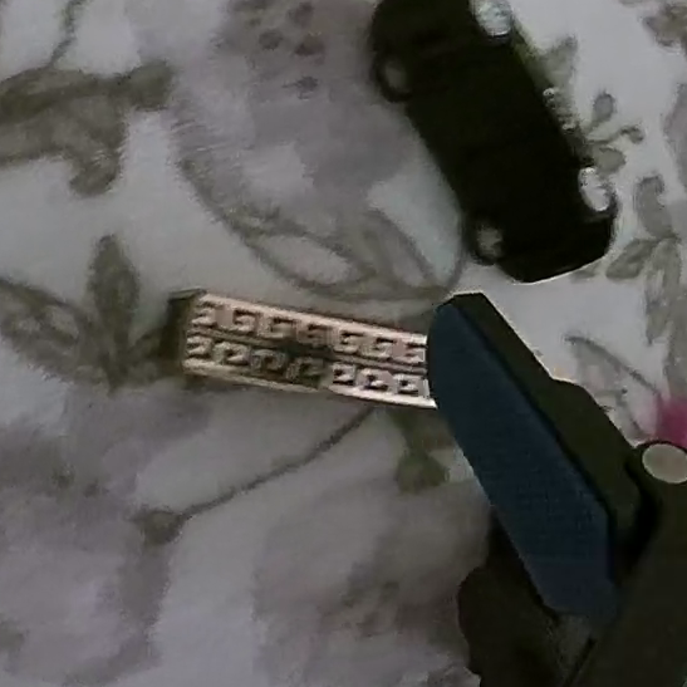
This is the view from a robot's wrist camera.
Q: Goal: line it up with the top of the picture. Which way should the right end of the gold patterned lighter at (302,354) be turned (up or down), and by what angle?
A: turn it 10 degrees up
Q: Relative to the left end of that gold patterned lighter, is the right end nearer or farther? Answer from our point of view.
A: farther
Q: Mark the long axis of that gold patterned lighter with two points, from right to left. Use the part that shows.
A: (440,375) and (164,327)
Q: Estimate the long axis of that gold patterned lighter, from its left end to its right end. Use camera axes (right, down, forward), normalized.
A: (0.90, 0.17, 0.41)
